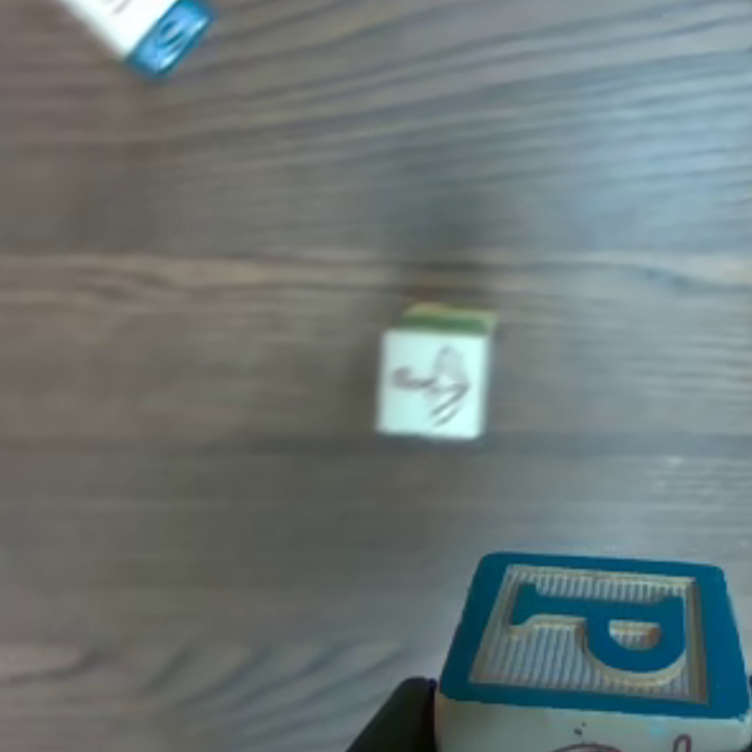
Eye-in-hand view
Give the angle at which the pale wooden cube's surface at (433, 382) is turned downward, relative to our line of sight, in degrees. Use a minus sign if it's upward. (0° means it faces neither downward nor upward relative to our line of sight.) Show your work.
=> Normal (right, down, forward): (-0.22, 0.10, -0.97)
Result: 6
